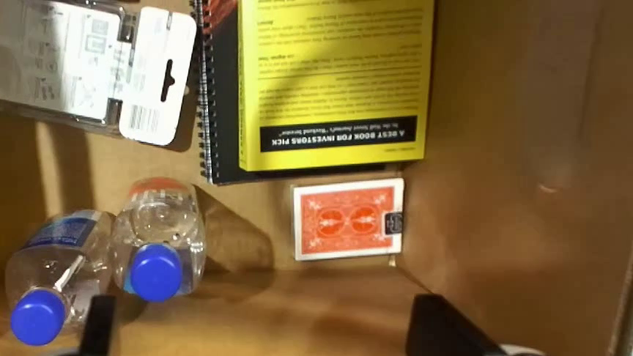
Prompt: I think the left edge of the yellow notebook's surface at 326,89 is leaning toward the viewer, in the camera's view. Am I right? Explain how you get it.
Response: Normal (right, down, forward): [0.22, 0.14, -0.96]
Result: Yes.

